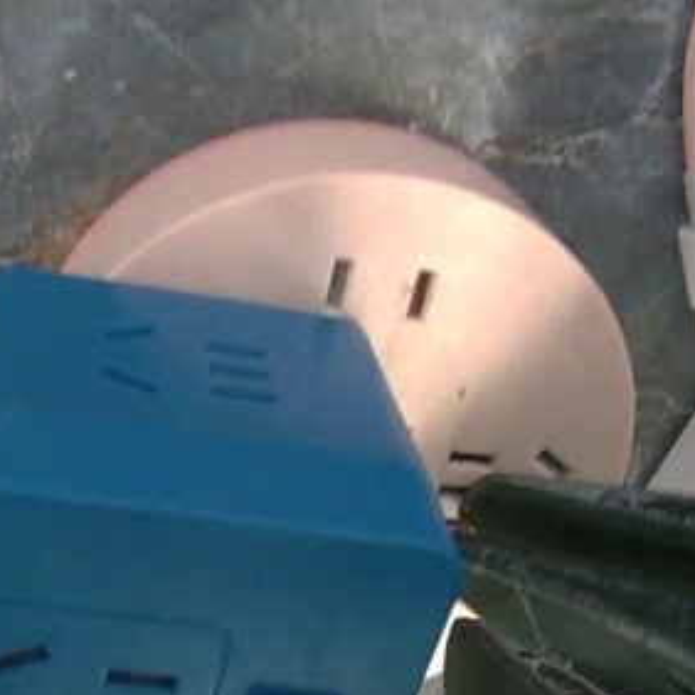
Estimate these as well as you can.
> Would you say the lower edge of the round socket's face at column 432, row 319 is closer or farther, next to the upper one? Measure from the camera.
farther
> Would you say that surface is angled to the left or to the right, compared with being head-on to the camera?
right
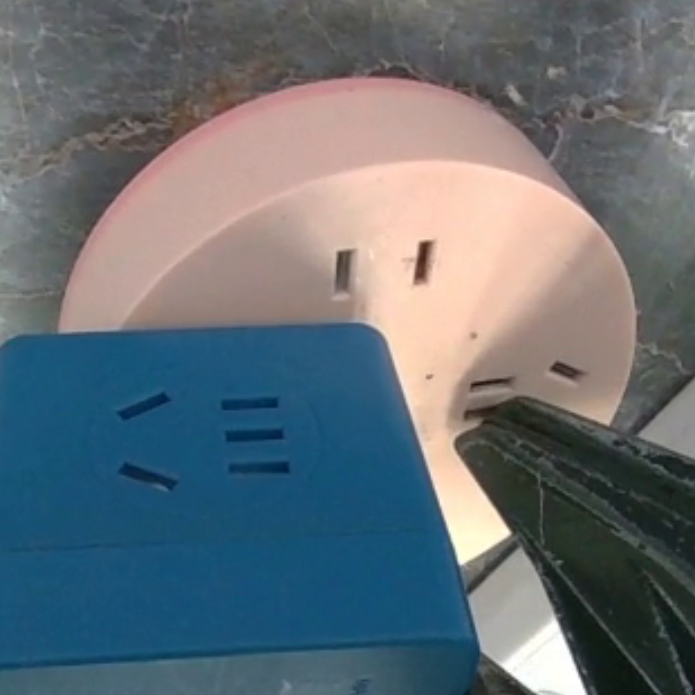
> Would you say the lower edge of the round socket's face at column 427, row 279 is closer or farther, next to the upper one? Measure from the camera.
farther
